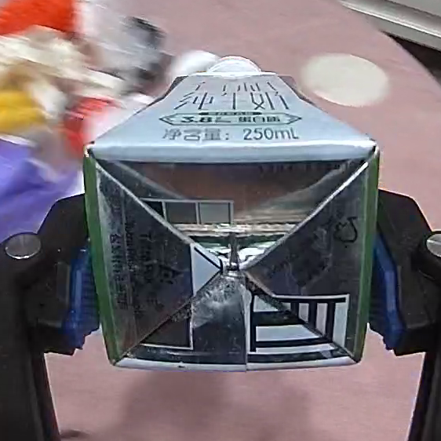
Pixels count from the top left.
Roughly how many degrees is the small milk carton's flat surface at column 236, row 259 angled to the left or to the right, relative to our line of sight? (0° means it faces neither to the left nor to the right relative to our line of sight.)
2° left
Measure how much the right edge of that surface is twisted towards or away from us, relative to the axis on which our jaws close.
2° towards
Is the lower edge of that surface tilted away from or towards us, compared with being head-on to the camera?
away
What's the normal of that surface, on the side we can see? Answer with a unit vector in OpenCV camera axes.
[-0.06, 0.23, -0.97]
